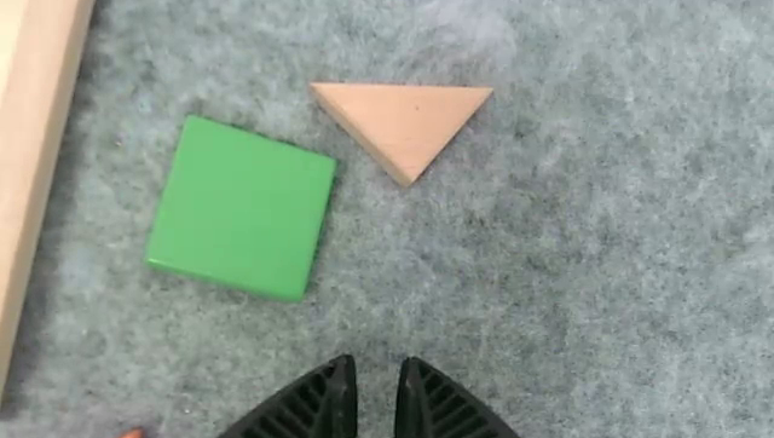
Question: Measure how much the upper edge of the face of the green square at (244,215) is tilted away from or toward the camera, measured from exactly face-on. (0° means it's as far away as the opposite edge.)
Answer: 12 degrees away

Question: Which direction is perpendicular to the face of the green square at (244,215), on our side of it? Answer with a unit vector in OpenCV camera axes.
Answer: (0.24, -0.20, -0.95)

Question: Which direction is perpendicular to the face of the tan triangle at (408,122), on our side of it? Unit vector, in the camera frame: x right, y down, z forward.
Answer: (0.23, -0.19, -0.96)

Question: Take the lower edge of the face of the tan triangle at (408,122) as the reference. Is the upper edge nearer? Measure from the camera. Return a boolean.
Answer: false

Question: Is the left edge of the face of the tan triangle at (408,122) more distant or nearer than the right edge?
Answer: nearer

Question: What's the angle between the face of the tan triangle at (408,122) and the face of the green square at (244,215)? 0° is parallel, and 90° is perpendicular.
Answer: 1 degree

